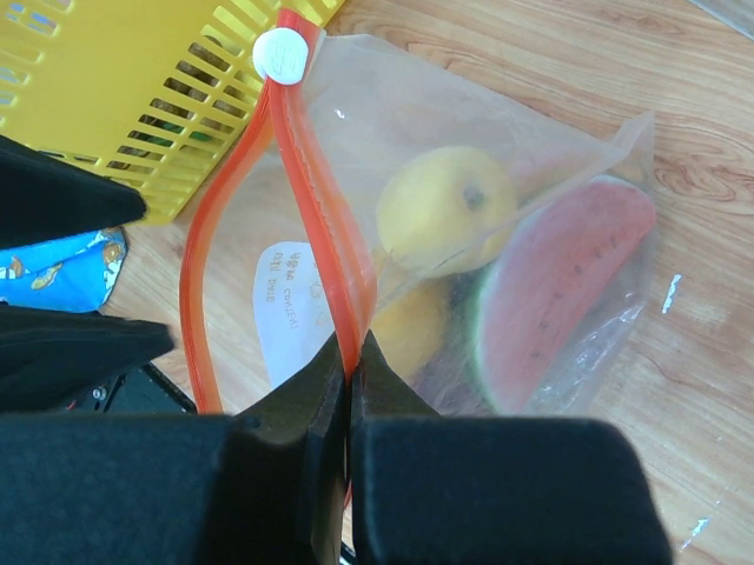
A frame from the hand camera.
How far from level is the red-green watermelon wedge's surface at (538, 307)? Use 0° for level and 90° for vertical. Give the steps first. Normal (right, down, forward): [-0.26, 0.04, -0.97]
Up: [-0.39, -0.03, -0.92]
Result: 9°.
